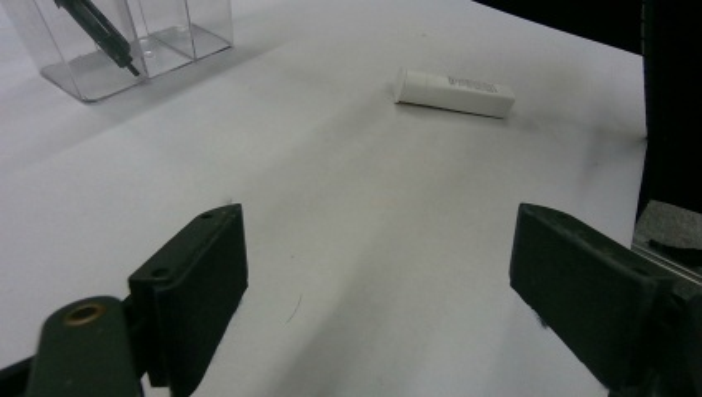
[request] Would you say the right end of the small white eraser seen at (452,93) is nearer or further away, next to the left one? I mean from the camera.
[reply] Further away.
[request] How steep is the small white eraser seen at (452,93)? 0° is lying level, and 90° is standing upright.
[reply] 2 degrees.
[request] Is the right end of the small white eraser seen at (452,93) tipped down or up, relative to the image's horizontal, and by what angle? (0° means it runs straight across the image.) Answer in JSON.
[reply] {"direction": "down", "degrees": 10}
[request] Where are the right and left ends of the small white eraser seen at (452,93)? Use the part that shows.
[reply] (513,104) and (396,83)
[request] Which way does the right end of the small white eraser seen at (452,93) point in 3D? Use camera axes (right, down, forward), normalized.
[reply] (0.98, 0.13, 0.11)
